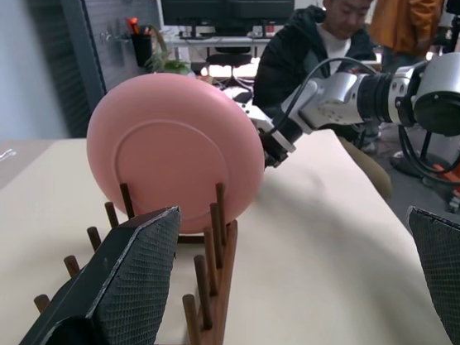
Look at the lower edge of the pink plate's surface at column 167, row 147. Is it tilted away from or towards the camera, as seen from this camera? away
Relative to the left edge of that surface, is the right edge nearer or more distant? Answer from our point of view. nearer
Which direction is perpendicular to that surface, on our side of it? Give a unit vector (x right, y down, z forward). x=-0.08, y=0.48, z=-0.87
